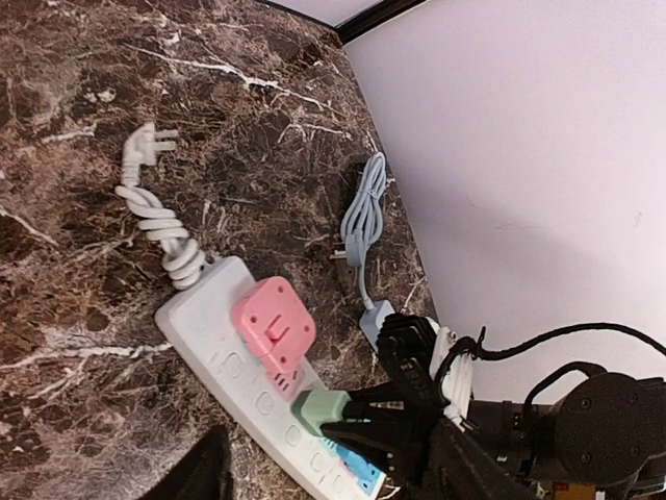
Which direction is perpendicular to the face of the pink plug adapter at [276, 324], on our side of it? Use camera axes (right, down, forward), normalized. (0.74, -0.26, -0.62)
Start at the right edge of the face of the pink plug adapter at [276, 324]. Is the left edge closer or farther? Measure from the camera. Closer.
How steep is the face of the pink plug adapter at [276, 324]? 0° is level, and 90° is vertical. 3 degrees.
